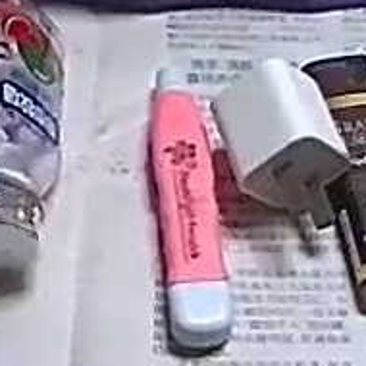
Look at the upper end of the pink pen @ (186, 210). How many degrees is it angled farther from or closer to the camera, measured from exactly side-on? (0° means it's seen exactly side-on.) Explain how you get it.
Ends: upper (168, 68); lower (203, 352)
Axis, lower to upper (right, down, forward): [-0.10, -0.81, 0.57]
Result: 34 degrees farther from the camera
